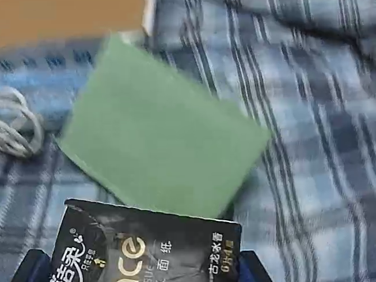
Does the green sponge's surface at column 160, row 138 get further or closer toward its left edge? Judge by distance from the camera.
Further
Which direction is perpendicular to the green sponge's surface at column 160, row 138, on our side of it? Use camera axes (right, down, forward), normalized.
[-0.37, 0.06, -0.93]
